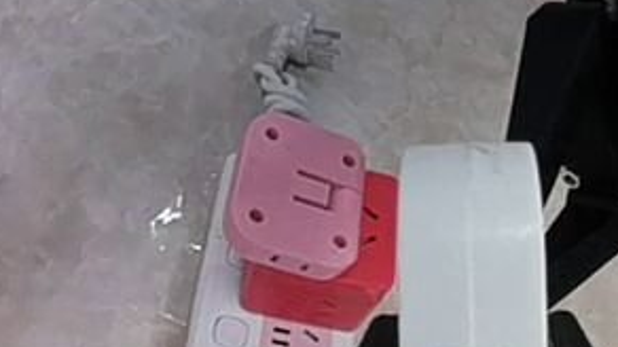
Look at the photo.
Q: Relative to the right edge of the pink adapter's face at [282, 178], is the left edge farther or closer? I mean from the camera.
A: Closer
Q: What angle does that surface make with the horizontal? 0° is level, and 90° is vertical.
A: 9 deg
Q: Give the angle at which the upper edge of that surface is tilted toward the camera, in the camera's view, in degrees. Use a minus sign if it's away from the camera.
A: -28
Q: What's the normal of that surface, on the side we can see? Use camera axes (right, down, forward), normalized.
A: (0.36, -0.44, -0.82)
